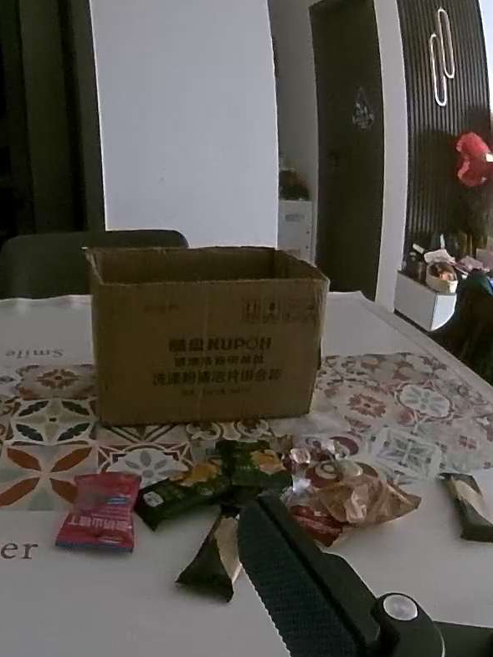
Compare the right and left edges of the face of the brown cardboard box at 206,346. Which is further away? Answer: the right edge
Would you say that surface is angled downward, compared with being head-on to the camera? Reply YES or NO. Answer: YES
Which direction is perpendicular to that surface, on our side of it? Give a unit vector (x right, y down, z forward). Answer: (0.29, 0.38, -0.88)
